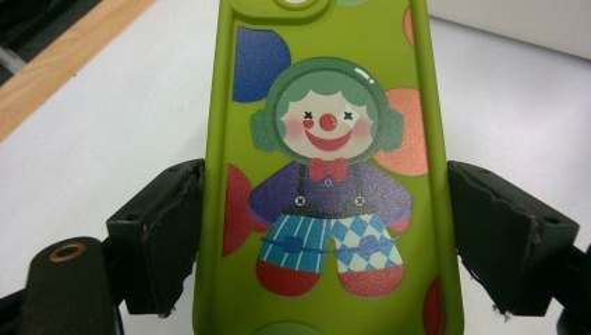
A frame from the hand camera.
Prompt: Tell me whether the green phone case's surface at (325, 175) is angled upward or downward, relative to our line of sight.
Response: up

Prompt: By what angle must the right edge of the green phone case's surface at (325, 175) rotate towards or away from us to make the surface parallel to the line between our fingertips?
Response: 0 degrees

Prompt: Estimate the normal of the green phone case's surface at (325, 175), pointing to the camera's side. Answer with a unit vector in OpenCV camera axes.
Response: x=0.00, y=-0.24, z=-0.97

